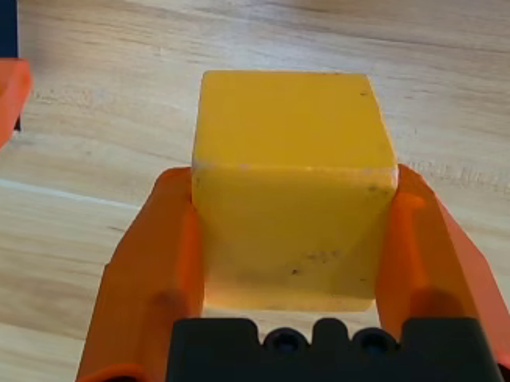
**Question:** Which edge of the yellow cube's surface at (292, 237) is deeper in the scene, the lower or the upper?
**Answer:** Lower.

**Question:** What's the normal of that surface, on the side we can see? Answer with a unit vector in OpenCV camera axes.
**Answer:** x=-0.03, y=0.61, z=-0.79

